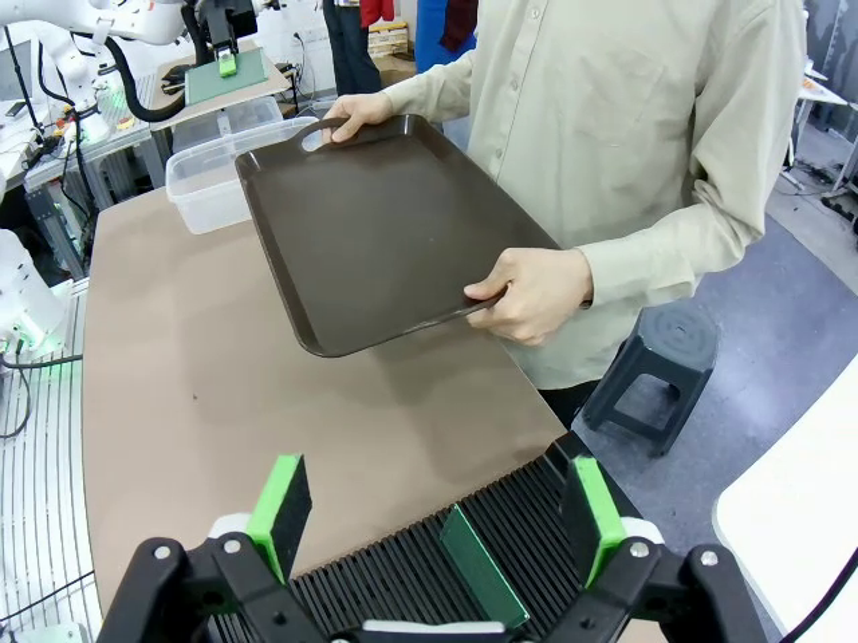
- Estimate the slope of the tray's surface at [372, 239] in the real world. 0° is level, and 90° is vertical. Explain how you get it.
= Normal (right, down, forward): x=0.07, y=-0.65, z=-0.76
Up: x=0.01, y=-0.68, z=-0.74
Result: 4°
